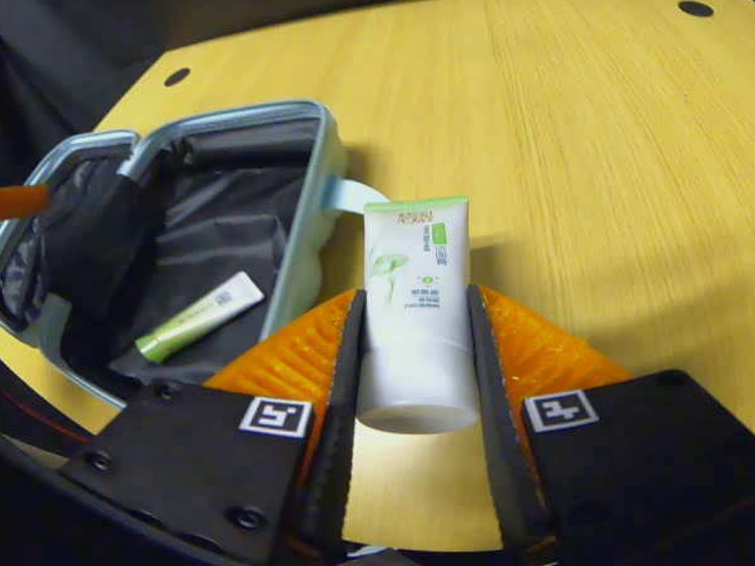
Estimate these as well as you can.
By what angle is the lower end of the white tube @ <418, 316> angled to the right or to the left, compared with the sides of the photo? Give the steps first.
Ends: lower <419, 432>; upper <417, 197>
Result: 1 degree right.
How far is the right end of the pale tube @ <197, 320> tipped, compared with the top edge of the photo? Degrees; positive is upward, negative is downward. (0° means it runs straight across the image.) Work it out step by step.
Ends: right <253, 282>; left <143, 355>
Result: 34
